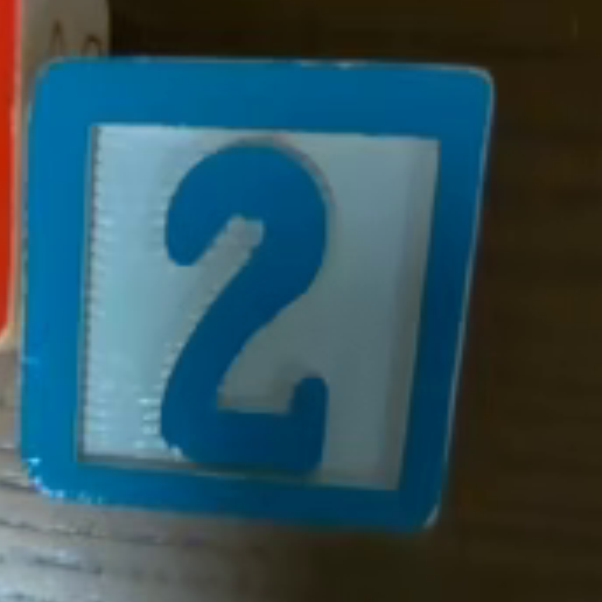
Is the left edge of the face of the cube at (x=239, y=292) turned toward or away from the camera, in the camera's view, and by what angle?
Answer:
5° away
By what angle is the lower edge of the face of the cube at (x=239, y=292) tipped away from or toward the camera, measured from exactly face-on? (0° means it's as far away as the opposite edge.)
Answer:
1° away
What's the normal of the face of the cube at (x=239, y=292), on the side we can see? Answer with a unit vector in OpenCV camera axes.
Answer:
[-0.03, 0.02, -1.00]
